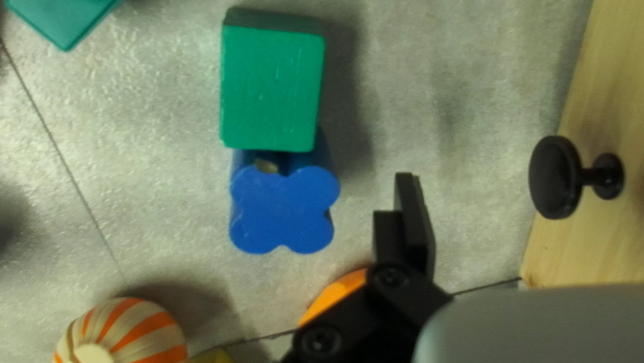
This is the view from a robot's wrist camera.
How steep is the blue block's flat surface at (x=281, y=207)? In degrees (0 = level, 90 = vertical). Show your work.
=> Normal (right, down, forward): (0.11, 0.48, -0.87)
Up: (0.11, 0.49, -0.87)
Result: 1°
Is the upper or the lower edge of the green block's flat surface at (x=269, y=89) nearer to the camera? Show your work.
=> Normal (right, down, forward): (0.09, 0.47, -0.88)
Result: upper
